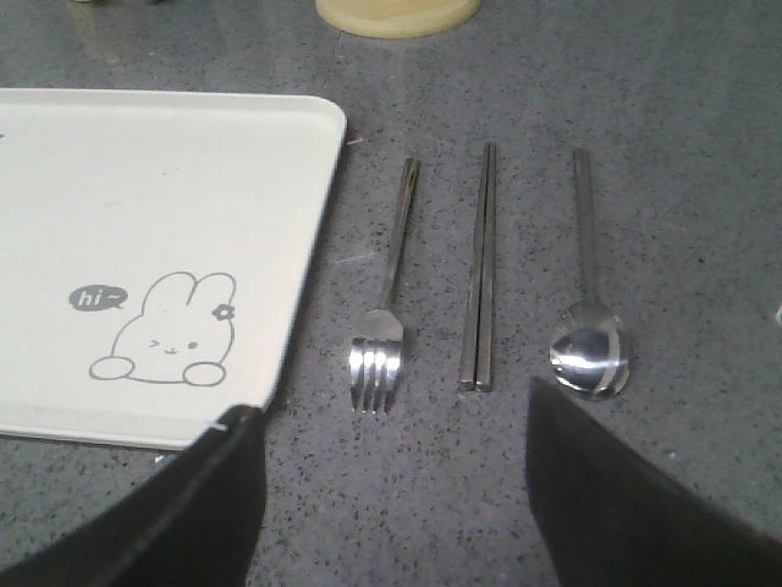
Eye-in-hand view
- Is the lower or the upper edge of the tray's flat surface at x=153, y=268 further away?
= the upper edge
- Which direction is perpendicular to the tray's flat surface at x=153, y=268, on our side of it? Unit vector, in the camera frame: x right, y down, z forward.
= (-0.05, -0.64, -0.77)
